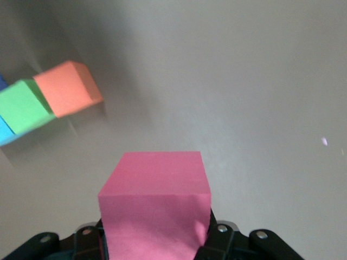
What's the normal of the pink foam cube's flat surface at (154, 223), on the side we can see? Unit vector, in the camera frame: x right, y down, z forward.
(-0.01, 0.30, -0.96)
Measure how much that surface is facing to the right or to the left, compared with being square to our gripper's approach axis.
1° to the left
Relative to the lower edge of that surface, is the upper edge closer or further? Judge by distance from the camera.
closer
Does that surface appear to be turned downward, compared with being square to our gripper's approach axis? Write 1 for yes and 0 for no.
1
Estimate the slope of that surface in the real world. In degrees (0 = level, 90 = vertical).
7°
